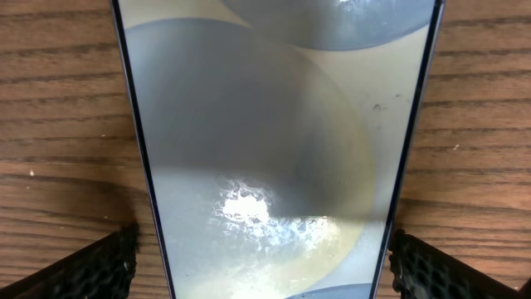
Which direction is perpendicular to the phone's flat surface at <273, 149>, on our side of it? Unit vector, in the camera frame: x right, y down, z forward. [0.00, 0.38, -0.93]
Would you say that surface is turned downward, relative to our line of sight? Yes
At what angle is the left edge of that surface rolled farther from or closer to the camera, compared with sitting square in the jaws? 0 deg
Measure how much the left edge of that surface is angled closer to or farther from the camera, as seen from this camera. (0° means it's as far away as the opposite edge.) Closer by 1 deg
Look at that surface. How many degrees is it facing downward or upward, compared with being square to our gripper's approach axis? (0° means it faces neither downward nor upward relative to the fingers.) Up by 4 deg
